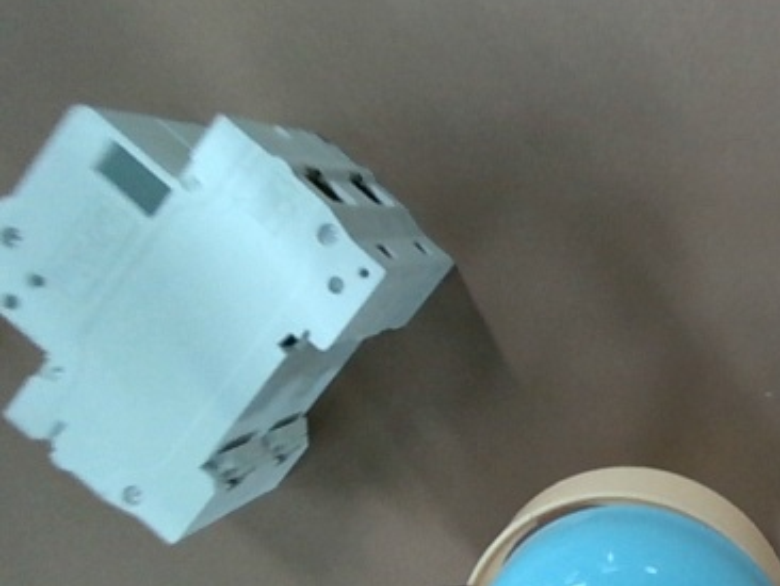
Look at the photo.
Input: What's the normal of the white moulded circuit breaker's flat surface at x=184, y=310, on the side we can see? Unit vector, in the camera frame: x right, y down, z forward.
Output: [-0.42, 0.08, -0.90]
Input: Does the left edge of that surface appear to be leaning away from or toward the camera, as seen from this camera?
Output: Away.
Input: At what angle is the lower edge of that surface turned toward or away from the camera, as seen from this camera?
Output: 7 deg away.
